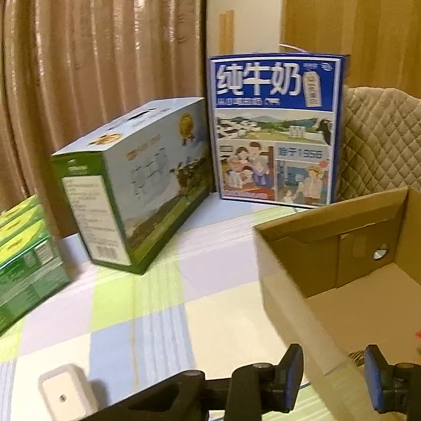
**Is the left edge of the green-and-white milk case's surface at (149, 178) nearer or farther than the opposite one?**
nearer

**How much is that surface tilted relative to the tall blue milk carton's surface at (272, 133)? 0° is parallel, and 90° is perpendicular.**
89°

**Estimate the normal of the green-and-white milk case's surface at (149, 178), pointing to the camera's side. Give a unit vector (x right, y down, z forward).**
(0.89, 0.09, -0.45)

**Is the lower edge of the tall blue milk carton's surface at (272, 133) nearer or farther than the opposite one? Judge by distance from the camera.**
farther

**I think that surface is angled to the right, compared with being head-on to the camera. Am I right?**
no

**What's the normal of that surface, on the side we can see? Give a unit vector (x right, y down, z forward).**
(-0.44, 0.50, -0.74)

